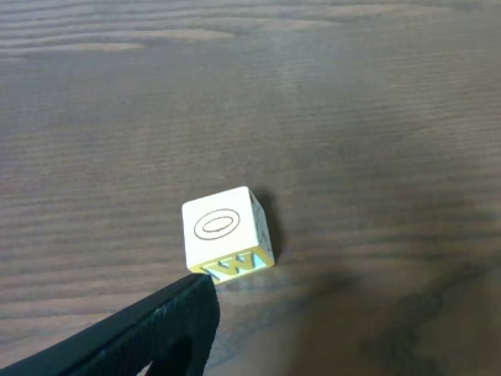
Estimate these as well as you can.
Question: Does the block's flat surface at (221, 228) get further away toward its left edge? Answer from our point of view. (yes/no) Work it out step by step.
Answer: Normal (right, down, forward): [-0.30, -0.43, -0.85]
Result: yes

